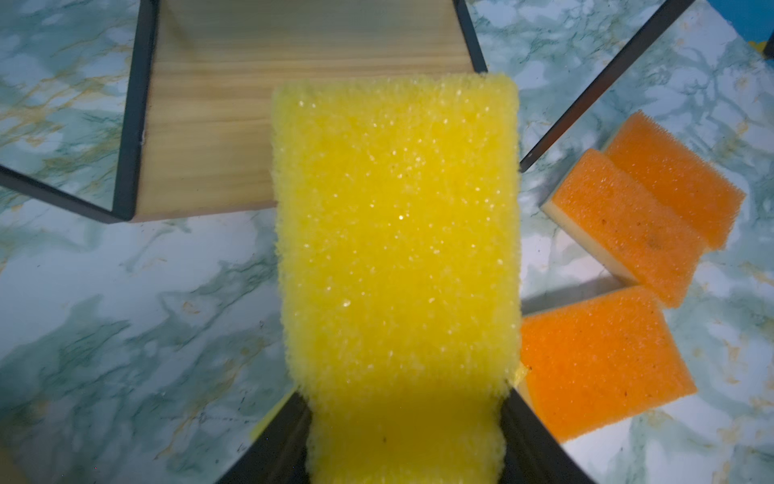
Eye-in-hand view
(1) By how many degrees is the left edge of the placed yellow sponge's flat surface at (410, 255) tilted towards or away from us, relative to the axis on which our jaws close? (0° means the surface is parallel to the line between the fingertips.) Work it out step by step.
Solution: Normal (right, down, forward): x=-0.05, y=0.10, z=-0.99
Line between the fingertips: x=1.00, y=0.00, z=-0.05
Result: 0°
